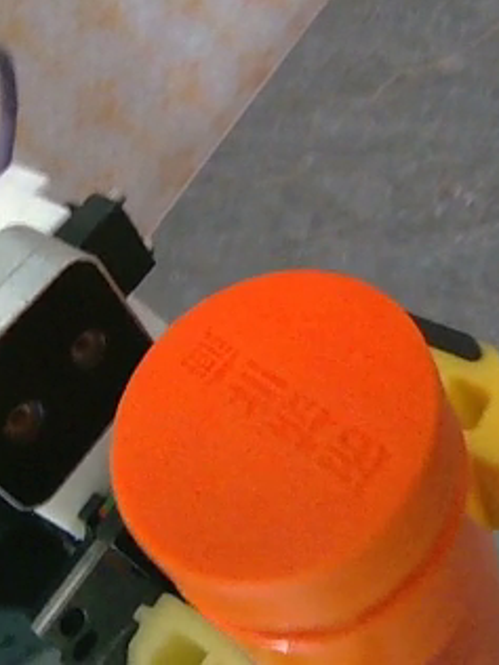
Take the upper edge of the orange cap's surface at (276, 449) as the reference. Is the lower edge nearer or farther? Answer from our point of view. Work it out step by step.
Normal (right, down, forward): [-0.22, -0.53, -0.82]
Result: nearer
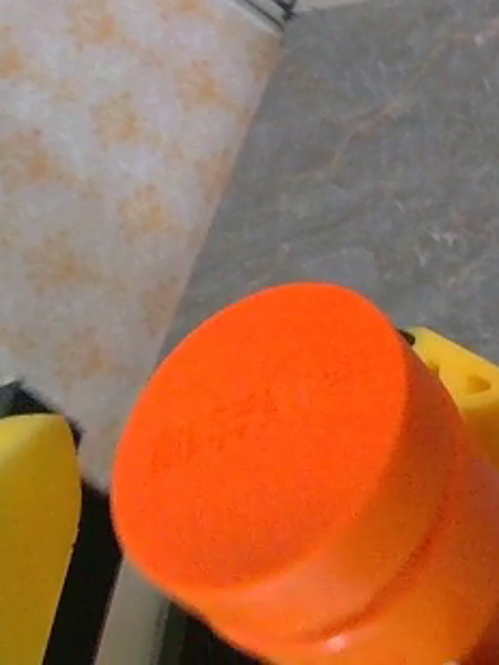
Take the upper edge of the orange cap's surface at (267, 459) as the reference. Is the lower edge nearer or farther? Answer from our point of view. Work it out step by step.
Normal (right, down, forward): [-0.41, -0.57, -0.71]
Result: nearer
